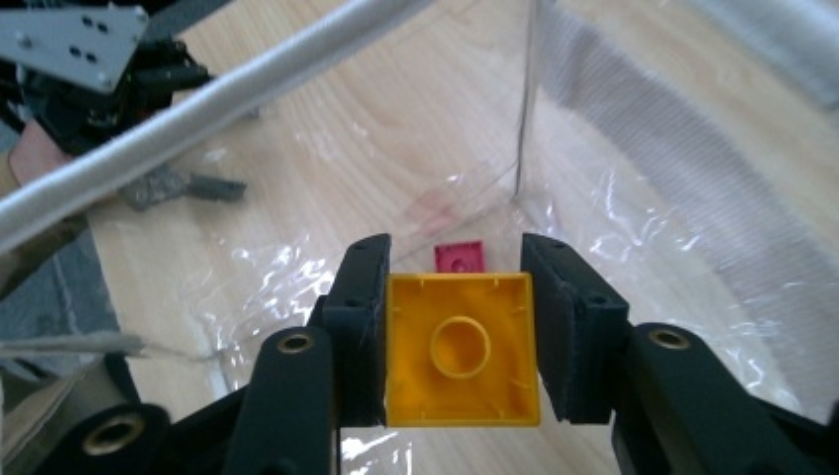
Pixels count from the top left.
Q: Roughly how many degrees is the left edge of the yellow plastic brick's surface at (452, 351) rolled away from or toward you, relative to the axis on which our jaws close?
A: 0 degrees
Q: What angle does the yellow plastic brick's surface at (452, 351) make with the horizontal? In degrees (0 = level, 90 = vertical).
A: 14 degrees
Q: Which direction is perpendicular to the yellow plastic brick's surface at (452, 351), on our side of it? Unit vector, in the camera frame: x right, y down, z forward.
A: (0.01, -0.18, -0.98)
